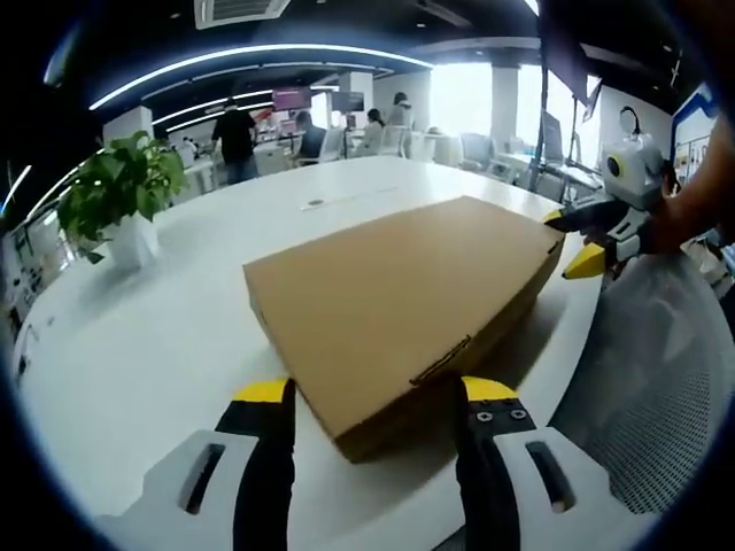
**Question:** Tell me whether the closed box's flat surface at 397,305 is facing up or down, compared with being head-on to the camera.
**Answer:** Up.

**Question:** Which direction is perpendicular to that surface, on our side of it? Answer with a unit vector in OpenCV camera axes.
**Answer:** x=-0.02, y=-0.81, z=-0.58

